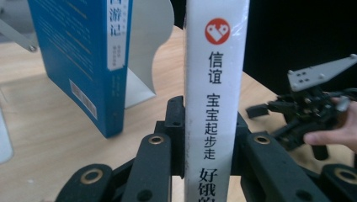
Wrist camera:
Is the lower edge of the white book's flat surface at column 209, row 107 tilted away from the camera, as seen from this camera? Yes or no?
Yes
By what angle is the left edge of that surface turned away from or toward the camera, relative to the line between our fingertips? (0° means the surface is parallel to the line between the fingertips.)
Away by 2 degrees
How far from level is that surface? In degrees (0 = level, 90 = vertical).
65 degrees
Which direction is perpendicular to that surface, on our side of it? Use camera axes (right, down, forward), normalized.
x=-0.04, y=0.30, z=-0.95
